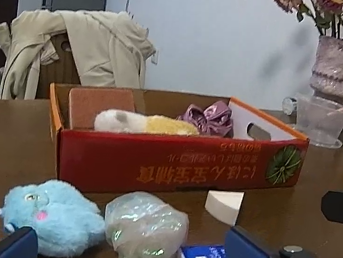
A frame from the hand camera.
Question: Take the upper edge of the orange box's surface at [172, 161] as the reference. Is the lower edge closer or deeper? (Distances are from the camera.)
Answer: deeper

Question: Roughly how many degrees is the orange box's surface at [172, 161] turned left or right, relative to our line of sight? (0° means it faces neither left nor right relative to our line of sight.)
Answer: right by 22 deg

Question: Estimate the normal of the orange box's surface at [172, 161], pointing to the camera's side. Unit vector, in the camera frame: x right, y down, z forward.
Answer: [0.33, 0.38, -0.86]

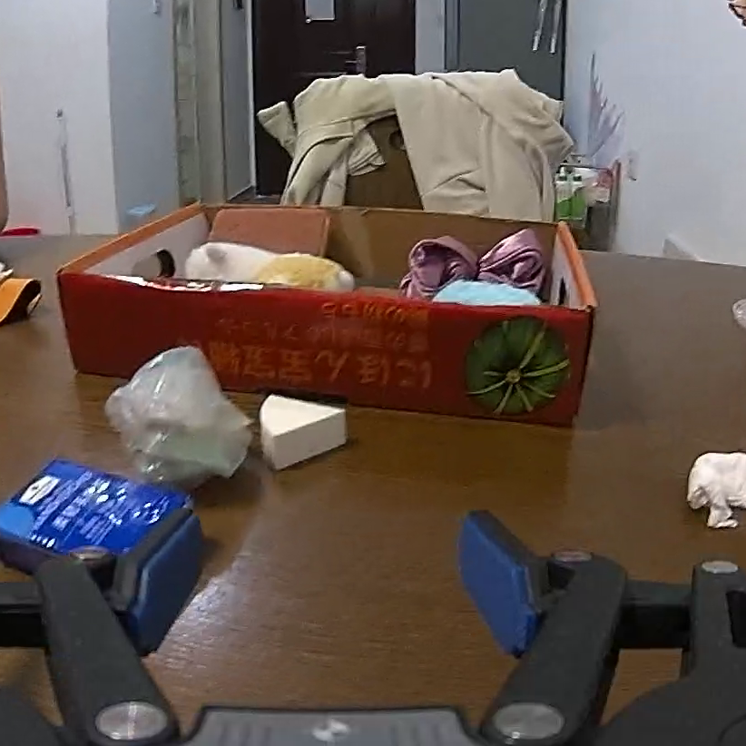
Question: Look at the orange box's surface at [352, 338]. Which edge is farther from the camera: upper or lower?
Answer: lower

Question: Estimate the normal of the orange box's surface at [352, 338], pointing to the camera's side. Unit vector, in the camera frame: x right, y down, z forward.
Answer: [-0.19, 0.46, -0.87]

